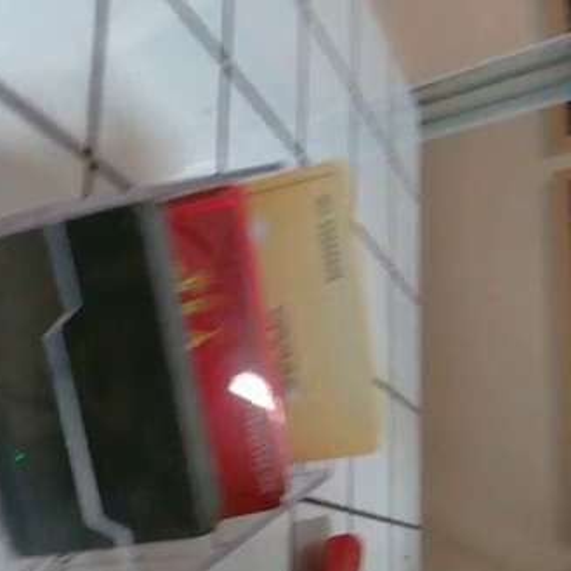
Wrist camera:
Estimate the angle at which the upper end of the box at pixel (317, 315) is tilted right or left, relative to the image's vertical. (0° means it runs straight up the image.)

Left by 8 degrees

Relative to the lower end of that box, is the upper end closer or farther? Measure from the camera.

Closer

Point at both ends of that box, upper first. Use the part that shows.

(295, 169) and (338, 458)

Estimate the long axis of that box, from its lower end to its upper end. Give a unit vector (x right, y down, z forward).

[-0.18, -0.98, -0.10]

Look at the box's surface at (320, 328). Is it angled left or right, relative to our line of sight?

Right

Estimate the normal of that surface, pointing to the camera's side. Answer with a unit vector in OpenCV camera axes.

[0.31, 0.05, -0.95]

